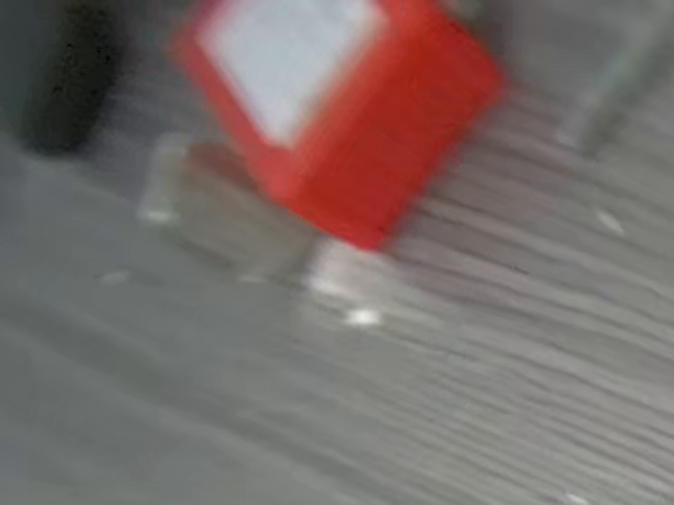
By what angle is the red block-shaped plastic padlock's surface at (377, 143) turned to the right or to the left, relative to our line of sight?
20 degrees right

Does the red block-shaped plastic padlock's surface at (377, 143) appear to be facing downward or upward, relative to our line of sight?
down

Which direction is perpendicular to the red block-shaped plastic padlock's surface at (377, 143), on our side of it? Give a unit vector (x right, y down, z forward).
x=0.28, y=0.58, z=-0.76

